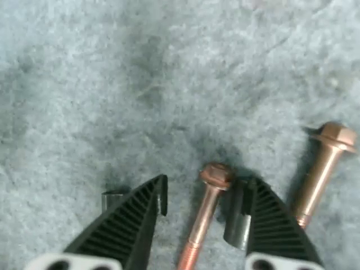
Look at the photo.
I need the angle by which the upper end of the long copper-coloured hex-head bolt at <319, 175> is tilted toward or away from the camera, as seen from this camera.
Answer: Toward by 7 deg
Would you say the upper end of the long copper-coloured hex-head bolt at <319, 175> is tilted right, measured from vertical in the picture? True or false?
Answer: True
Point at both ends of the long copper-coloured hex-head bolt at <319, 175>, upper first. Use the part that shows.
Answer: <343, 125> and <296, 224>
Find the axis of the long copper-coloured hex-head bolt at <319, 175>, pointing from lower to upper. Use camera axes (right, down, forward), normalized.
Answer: (0.33, -0.93, -0.17)
